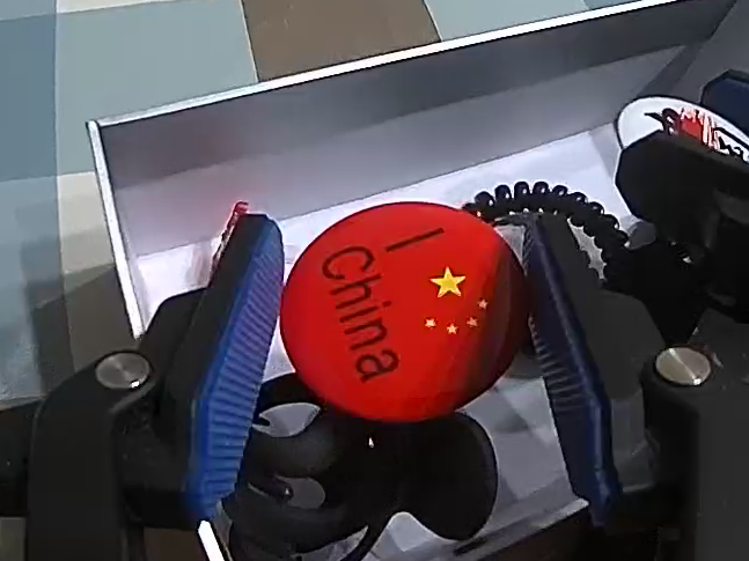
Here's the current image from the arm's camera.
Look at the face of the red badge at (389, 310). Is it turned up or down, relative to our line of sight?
Up
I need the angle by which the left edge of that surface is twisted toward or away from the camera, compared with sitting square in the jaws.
5° away
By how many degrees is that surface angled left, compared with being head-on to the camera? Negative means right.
6
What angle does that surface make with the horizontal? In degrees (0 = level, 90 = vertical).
15°
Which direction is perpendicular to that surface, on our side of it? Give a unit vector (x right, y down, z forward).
[-0.11, -0.42, -0.90]
